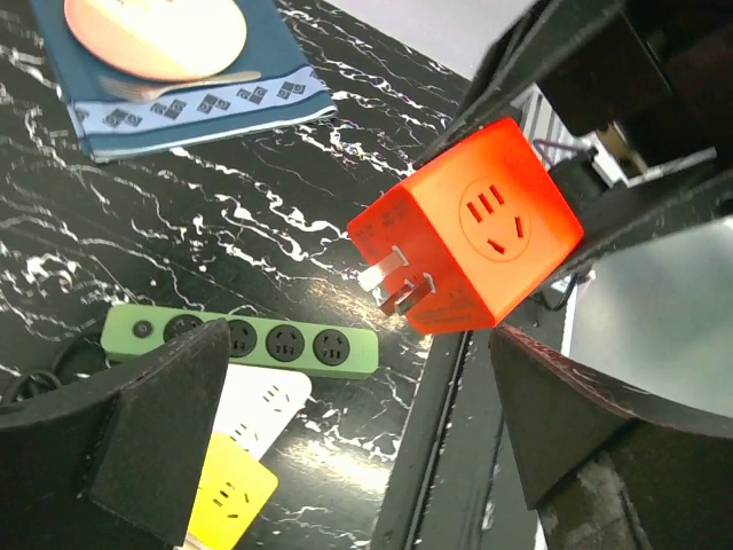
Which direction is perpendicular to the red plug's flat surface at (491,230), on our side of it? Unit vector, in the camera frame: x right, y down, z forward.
x=0.36, y=-0.17, z=-0.92

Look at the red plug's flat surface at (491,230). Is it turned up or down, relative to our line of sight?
Up.

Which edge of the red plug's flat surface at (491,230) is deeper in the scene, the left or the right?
The right edge.

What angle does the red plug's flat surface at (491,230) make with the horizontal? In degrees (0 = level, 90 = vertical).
16°.

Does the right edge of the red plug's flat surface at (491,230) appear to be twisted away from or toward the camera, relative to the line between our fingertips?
Away from the camera.

